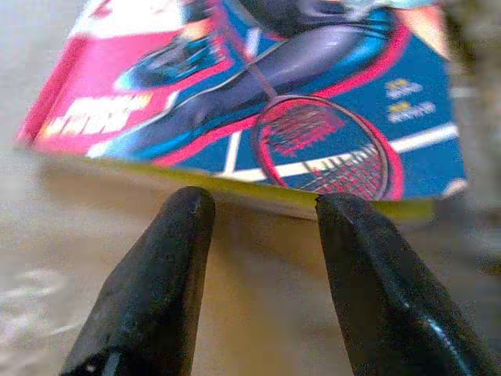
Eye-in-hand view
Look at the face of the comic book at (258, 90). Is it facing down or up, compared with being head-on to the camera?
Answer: Up.
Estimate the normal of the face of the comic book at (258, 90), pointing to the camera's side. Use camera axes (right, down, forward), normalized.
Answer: (-0.10, -0.37, -0.93)
